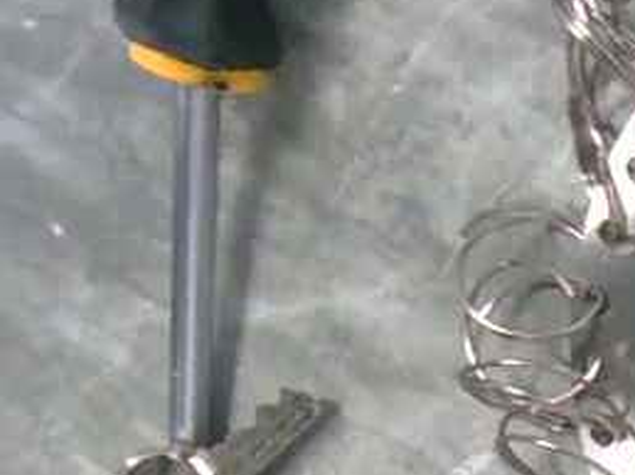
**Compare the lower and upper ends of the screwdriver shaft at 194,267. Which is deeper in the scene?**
Lower.

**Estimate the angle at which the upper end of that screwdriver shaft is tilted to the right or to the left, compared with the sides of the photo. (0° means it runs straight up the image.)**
1° right.

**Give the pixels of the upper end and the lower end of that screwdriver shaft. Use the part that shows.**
197,83 and 190,442

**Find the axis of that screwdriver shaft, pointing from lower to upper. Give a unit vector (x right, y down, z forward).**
(0.12, -0.91, -0.40)

